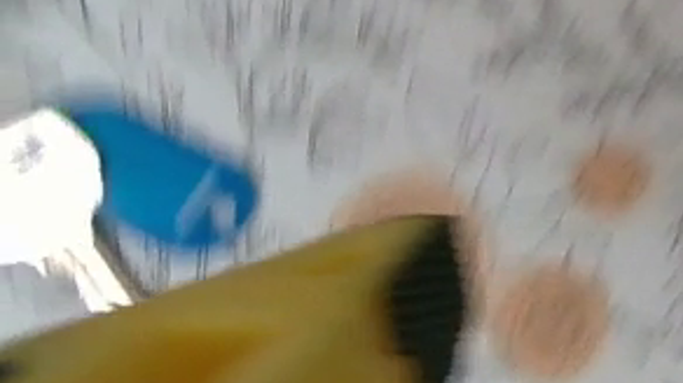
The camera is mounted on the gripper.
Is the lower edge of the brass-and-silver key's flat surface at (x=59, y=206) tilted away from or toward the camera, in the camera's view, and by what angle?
away by 1°
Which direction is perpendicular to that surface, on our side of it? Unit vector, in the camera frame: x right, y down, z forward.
[0.05, 0.03, -1.00]
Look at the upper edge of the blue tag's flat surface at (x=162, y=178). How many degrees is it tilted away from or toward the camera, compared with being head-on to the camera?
0°
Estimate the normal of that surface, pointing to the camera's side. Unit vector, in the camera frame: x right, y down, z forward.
[0.08, 0.01, -1.00]
